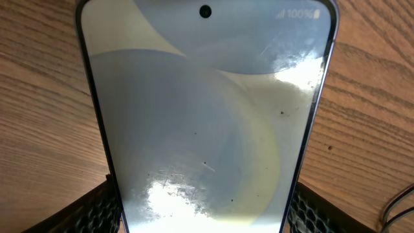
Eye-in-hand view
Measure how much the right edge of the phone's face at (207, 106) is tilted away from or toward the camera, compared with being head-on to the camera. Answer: 1 degree toward.
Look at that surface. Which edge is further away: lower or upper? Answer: Lower.
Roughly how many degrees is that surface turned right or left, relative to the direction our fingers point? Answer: 1 degree left.
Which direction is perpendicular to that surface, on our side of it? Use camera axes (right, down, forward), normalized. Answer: (-0.02, 0.43, -0.90)
